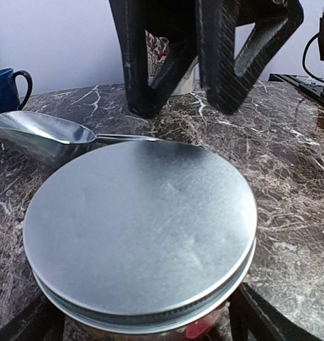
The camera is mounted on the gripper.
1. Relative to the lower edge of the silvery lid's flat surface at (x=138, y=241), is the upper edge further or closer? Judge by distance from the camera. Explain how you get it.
Normal (right, down, forward): x=-0.05, y=-0.76, z=-0.65
Result: Further
